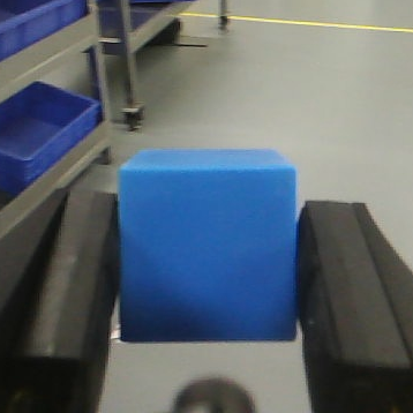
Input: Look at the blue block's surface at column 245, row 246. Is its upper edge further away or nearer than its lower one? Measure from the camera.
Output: Nearer
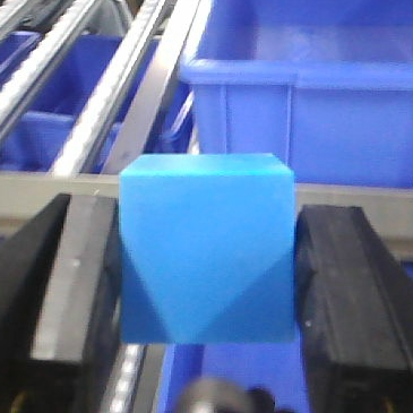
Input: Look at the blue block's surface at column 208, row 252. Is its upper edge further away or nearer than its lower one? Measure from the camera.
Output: Nearer
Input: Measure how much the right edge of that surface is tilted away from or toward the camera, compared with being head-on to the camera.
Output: Away by 2°
